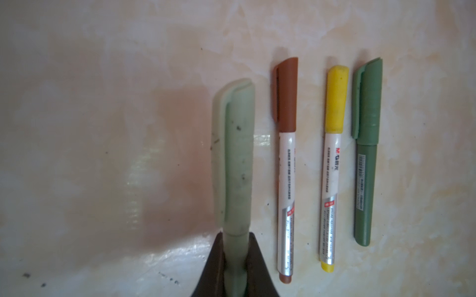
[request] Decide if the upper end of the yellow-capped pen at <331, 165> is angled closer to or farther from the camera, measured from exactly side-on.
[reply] closer to the camera
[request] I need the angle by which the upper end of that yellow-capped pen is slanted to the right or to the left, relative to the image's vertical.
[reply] to the right by 4 deg
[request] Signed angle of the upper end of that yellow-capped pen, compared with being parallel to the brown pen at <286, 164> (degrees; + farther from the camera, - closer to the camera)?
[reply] 0
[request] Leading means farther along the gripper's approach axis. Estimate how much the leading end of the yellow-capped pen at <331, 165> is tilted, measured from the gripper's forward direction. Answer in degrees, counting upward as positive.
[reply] 71
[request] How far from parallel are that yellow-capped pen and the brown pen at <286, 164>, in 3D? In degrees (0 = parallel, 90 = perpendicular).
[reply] 2 deg
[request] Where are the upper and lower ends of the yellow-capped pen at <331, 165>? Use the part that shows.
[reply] <338, 65> and <324, 271>
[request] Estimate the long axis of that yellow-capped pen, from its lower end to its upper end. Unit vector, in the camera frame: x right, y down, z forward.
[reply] (-0.01, -0.99, -0.15)
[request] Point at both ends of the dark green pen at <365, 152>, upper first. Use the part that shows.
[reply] <368, 60> and <362, 245>
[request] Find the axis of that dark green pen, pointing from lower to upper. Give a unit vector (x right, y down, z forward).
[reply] (-0.09, -0.98, -0.18)
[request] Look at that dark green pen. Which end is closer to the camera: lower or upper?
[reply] the upper end
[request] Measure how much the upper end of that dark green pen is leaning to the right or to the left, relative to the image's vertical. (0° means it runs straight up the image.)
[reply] to the right by 2 deg
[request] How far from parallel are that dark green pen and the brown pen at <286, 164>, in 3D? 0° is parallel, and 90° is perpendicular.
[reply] 4 deg
